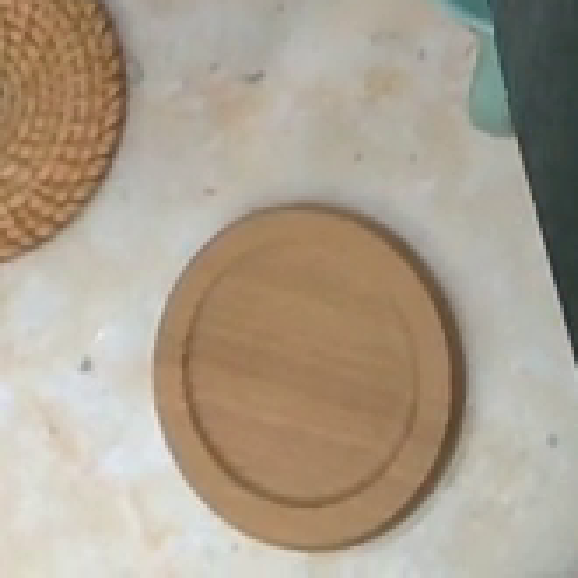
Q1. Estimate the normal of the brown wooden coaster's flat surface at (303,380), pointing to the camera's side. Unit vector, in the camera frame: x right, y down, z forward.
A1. [-0.33, -0.06, -0.94]

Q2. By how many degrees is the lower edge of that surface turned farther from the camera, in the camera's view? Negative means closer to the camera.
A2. 0

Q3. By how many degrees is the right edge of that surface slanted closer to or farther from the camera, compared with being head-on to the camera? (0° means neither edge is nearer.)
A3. Closer by 19 degrees

